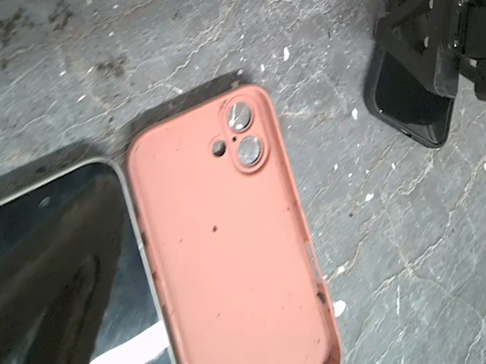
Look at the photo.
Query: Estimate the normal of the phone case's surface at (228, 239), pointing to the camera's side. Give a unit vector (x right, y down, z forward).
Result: [0.43, 0.14, -0.89]
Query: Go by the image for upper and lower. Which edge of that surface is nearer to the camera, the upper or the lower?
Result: upper
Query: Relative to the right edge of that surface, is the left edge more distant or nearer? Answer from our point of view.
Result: nearer
